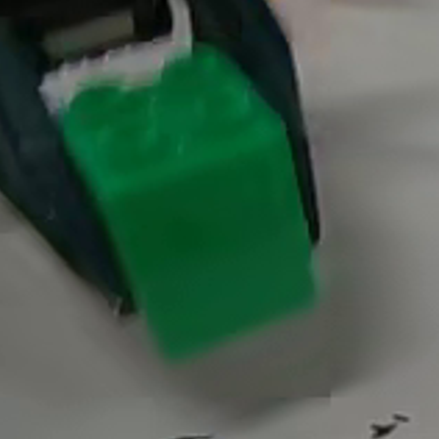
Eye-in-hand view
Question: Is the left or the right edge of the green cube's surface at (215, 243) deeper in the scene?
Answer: The right edge.

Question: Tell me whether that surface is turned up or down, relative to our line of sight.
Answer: Down.

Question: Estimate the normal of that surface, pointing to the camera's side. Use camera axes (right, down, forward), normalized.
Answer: x=0.26, y=0.50, z=-0.83

